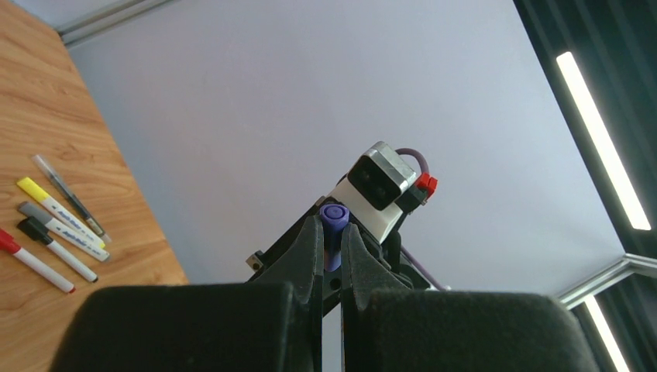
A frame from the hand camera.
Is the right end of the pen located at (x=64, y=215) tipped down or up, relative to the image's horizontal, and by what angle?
38 degrees down.

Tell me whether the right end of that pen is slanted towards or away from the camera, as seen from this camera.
Away.

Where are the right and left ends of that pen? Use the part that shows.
(x=104, y=246) and (x=19, y=179)

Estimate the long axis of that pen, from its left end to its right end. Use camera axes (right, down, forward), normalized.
x=0.35, y=0.72, z=0.60

